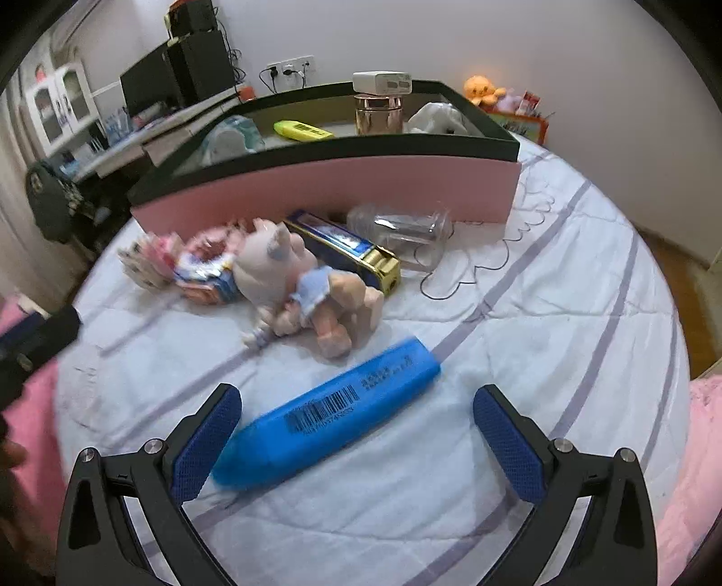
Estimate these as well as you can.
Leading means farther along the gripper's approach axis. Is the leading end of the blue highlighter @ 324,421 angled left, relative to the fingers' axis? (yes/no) No
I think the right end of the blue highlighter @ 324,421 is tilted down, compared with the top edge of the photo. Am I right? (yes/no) No
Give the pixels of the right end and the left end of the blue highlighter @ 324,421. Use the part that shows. 430,349 and 214,482
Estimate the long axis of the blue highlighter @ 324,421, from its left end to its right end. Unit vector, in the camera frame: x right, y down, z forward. [0.82, -0.47, 0.33]
